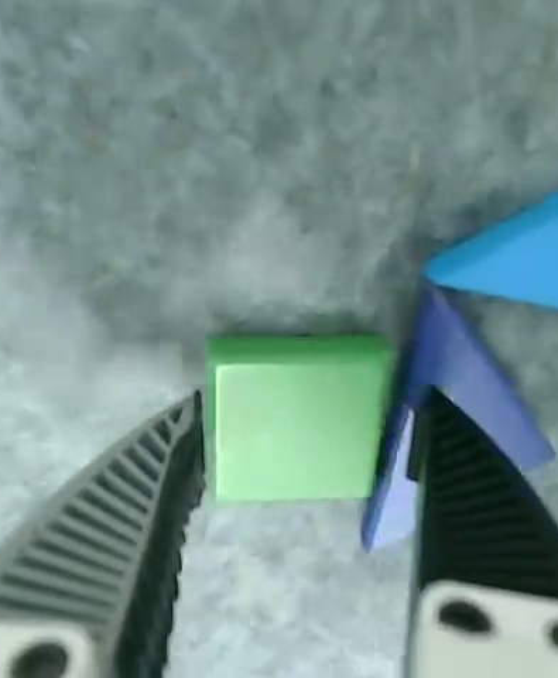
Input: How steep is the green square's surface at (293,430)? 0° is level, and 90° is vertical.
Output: 4°.
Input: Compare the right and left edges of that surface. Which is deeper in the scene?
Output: Right.
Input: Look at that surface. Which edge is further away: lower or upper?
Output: Lower.
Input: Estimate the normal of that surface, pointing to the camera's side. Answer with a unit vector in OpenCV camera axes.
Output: x=0.12, y=0.45, z=-0.89
